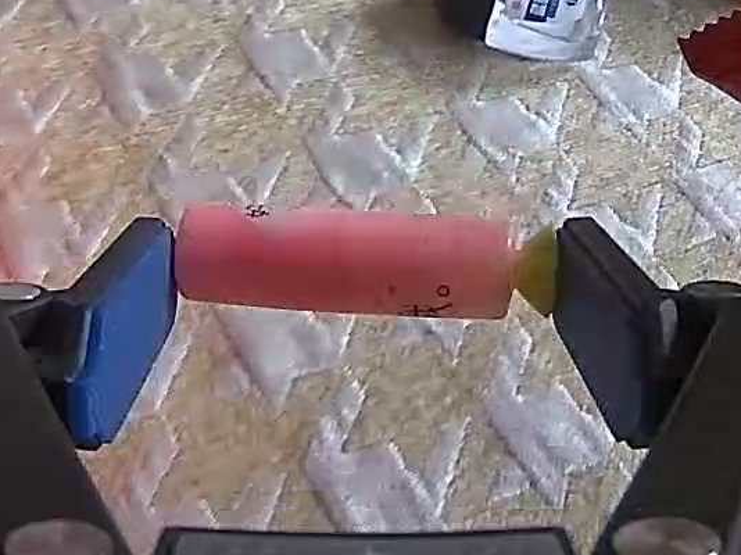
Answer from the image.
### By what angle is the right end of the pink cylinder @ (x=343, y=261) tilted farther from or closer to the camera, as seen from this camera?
4 degrees closer.

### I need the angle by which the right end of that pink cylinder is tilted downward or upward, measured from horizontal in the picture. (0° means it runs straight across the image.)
3 degrees down.

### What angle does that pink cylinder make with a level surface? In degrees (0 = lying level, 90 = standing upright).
6 degrees.

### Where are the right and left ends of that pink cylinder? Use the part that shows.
(x=513, y=267) and (x=174, y=251)

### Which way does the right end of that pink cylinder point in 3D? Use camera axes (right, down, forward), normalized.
[1.00, 0.05, -0.04]

